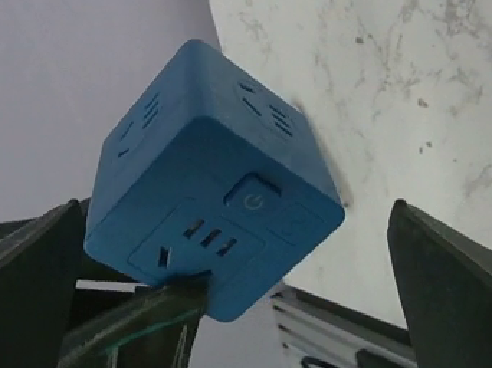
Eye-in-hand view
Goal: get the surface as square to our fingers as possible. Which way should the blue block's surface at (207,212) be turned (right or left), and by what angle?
Turn it left by 6°
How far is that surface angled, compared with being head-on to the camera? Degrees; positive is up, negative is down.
-37
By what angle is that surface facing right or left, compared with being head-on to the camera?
Right by 4°
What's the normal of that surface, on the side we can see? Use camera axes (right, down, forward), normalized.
[0.11, 0.56, -0.82]
